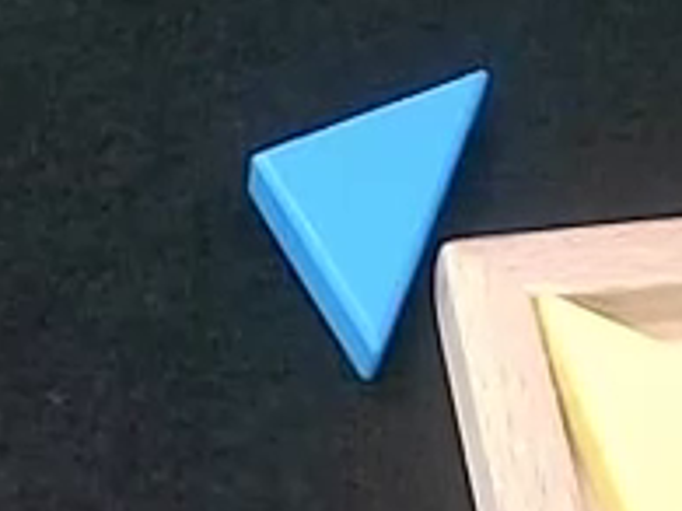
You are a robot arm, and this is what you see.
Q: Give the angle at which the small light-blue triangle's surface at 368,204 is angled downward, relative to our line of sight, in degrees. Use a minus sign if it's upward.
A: -38
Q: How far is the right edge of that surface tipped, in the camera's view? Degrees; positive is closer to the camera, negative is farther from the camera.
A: -9
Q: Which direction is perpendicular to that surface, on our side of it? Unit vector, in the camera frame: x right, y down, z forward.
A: x=0.12, y=-0.59, z=-0.80
